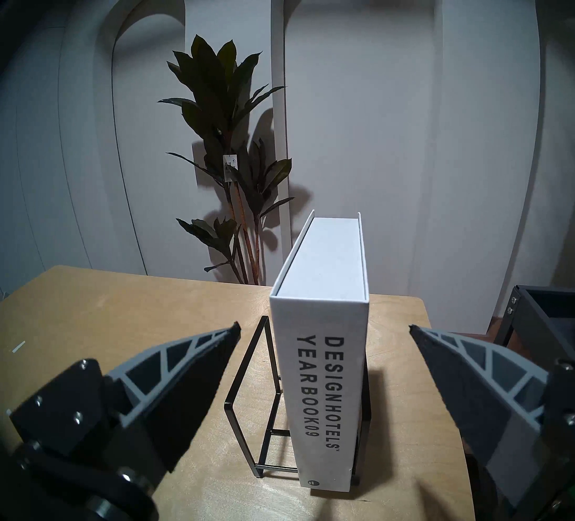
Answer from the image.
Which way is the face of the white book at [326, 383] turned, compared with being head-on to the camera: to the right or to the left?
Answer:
to the left
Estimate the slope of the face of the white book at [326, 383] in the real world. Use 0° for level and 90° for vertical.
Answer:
89 degrees
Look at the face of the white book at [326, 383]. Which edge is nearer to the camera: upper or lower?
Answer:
the upper edge
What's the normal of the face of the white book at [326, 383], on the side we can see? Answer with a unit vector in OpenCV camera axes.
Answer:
x=-0.24, y=0.41, z=-0.88
